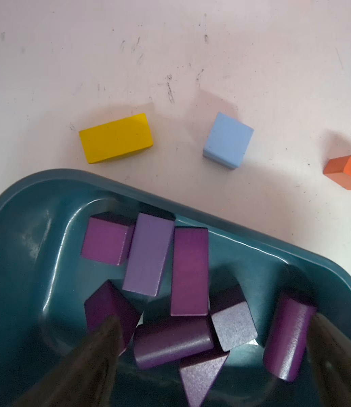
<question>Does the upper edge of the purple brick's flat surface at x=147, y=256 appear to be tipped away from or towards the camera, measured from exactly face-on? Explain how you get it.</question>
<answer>Normal (right, down, forward): [-0.09, 0.07, -0.99]
Result: Towards the camera.</answer>
